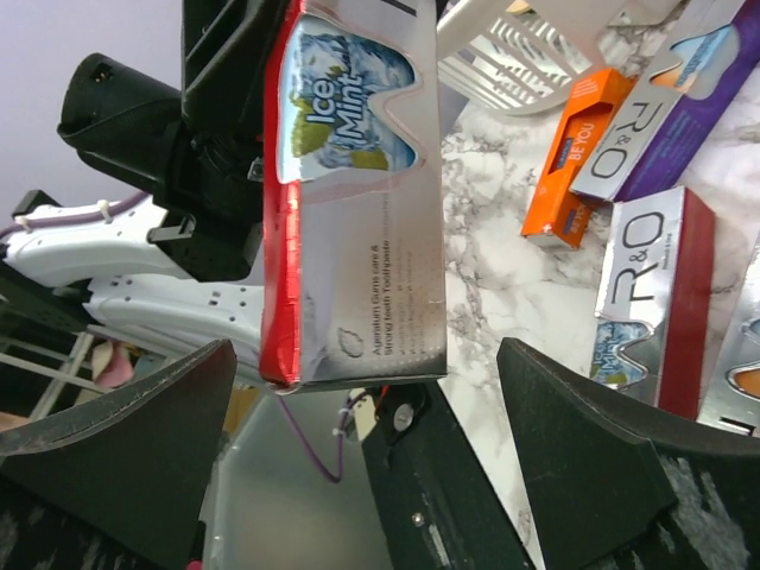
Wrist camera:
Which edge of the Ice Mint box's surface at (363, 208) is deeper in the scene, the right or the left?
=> right
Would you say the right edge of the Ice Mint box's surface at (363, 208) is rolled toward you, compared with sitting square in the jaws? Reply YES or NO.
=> NO
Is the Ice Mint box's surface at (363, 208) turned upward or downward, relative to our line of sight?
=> up
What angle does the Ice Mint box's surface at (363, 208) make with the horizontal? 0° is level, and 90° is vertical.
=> 83°
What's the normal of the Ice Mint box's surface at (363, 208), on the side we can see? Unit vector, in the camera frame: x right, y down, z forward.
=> (0.38, -0.12, -0.92)
